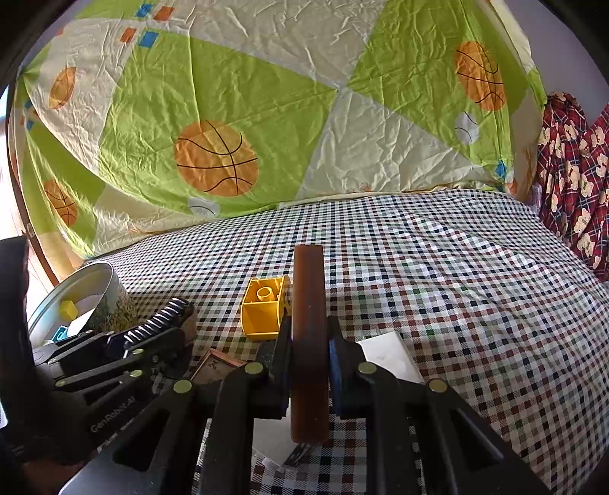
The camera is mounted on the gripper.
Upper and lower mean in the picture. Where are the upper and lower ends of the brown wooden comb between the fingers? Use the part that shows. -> 307,244 and 311,445
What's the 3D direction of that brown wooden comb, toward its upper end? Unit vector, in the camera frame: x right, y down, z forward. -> (-0.01, -0.84, 0.54)
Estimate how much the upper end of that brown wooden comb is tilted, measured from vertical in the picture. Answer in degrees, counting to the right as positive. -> -1
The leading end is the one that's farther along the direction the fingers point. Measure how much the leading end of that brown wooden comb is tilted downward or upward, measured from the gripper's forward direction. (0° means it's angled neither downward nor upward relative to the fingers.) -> Up by 46 degrees
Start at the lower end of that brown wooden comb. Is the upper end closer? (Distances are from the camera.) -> No
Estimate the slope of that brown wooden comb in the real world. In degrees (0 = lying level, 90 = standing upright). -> 26 degrees
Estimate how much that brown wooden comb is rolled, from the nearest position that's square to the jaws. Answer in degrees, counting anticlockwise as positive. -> 2
